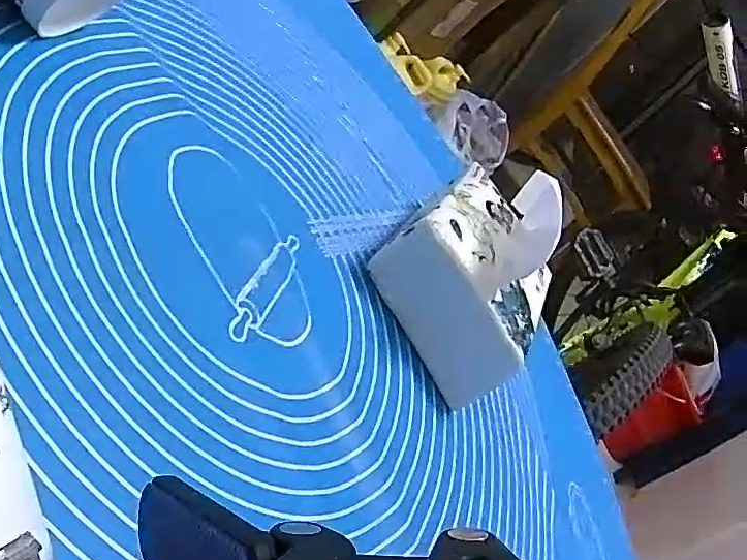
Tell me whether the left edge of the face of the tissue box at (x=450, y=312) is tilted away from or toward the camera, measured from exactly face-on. away from the camera
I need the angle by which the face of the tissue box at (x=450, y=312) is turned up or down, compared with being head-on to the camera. 19 degrees down
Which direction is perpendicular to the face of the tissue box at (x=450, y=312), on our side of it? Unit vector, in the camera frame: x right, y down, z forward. [-0.32, 0.29, -0.90]
